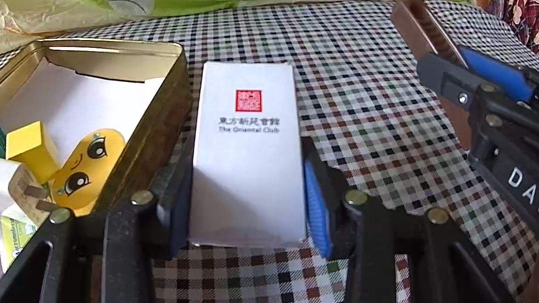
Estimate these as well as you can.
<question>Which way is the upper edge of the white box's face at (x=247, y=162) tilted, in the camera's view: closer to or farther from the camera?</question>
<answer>Farther from the camera.</answer>
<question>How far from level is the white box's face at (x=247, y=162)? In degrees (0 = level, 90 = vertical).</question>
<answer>19 degrees.</answer>
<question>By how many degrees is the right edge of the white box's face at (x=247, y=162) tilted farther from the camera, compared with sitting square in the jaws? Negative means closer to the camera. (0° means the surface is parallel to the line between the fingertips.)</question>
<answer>2</answer>
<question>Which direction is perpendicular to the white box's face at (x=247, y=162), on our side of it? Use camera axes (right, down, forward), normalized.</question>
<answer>(0.11, -0.35, -0.93)</answer>
